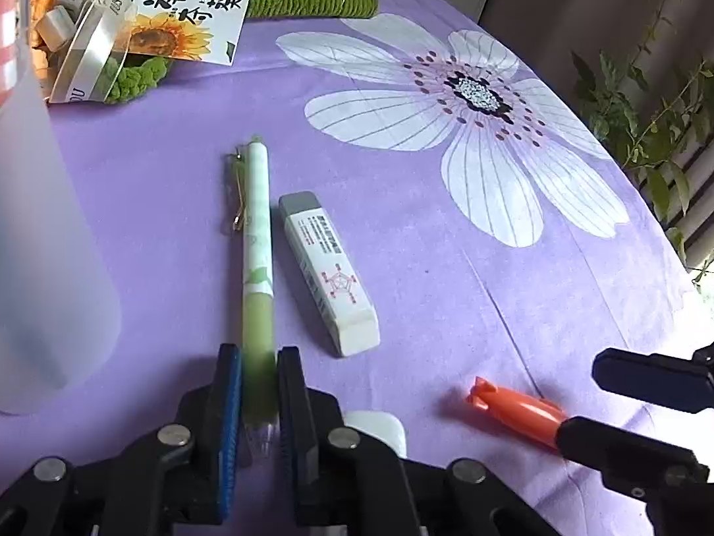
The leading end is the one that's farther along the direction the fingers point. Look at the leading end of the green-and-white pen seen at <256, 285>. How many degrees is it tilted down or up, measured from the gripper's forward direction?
Up by 41 degrees
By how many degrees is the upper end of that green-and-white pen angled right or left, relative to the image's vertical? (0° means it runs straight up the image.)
Left by 1 degree
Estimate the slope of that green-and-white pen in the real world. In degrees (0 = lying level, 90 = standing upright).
2 degrees
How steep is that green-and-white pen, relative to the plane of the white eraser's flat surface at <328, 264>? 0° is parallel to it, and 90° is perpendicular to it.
2 degrees
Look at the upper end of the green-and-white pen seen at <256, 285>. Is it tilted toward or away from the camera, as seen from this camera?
Away
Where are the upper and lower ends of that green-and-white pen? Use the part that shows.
<253, 138> and <260, 431>
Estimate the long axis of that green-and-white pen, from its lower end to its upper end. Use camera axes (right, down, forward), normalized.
x=-0.15, y=-0.84, z=0.51
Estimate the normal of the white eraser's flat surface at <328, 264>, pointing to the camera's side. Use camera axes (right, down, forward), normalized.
x=0.27, y=-0.51, z=-0.81
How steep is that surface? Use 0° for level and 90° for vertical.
1 degree
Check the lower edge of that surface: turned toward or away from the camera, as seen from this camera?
Toward
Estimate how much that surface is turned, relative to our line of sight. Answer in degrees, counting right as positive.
14
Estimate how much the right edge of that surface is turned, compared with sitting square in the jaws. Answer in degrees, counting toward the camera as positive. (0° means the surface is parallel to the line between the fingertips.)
-4
